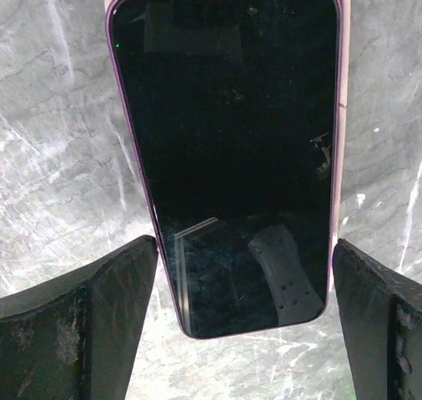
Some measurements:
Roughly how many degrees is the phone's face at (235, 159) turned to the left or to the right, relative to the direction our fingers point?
6 deg to the right.

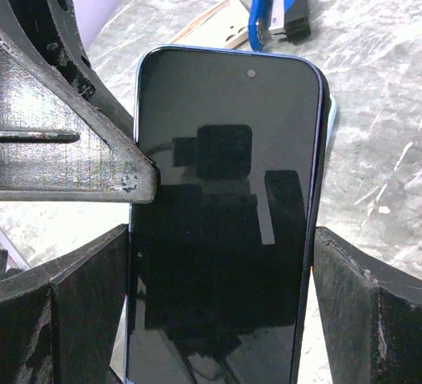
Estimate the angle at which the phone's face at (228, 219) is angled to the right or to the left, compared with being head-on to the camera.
1 deg to the left.

